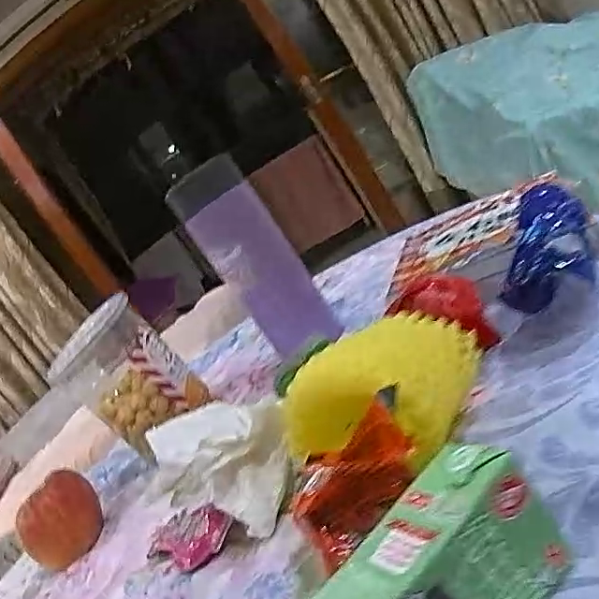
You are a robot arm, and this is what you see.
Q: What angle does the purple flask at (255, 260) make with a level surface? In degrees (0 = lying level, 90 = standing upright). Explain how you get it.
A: Ends: upper (194, 169); lower (317, 351)
Axis, lower to upper (right, down, forward): x=-0.55, y=-0.82, z=-0.17
Up: x=-0.55, y=-0.81, z=-0.19
Result: 88°.
